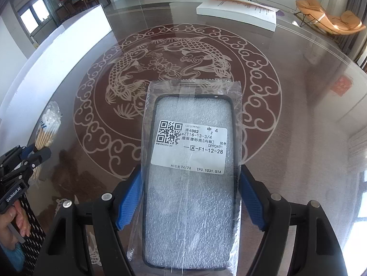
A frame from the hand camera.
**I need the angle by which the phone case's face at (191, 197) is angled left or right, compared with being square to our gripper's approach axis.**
left by 4 deg

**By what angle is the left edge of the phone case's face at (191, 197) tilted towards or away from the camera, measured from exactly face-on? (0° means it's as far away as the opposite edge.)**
away by 2 deg

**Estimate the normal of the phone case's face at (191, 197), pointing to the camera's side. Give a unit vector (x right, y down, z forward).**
(-0.09, -0.30, -0.95)

